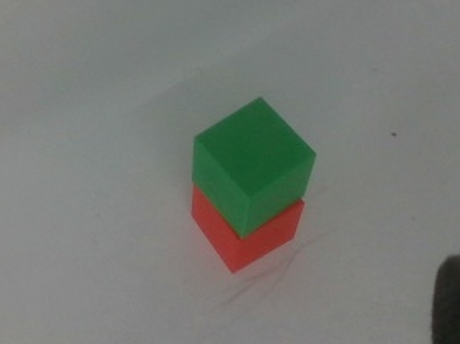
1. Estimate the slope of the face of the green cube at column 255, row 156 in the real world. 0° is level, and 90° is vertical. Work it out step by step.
Normal (right, down, forward): x=0.08, y=-0.37, z=-0.93
Up: x=0.02, y=-0.52, z=-0.86
Result: 10 deg
